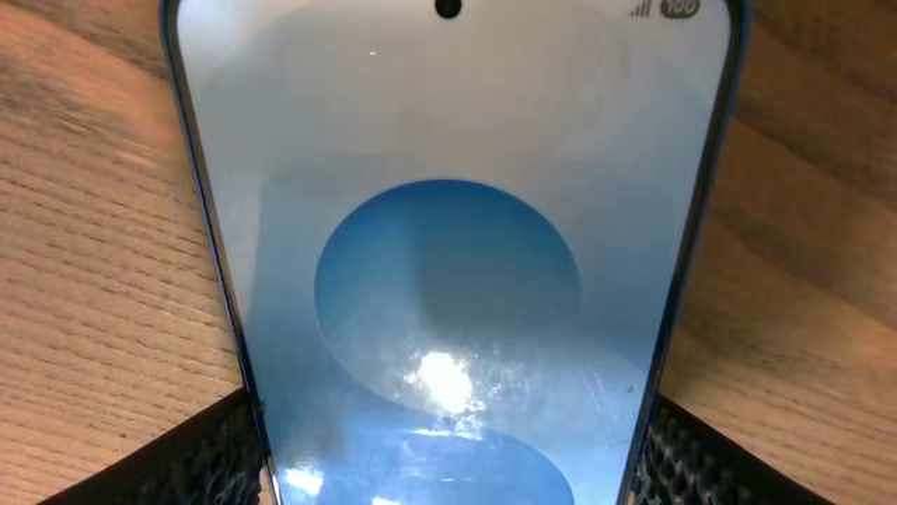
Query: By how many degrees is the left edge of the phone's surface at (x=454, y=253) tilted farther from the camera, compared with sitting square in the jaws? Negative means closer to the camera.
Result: 2
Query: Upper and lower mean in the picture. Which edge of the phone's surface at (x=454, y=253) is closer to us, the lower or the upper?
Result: upper
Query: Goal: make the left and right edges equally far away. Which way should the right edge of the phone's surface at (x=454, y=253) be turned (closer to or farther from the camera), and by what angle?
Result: turn it 2° farther from the camera
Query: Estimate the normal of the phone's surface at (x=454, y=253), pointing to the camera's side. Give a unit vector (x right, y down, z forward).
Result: x=-0.04, y=0.41, z=-0.91
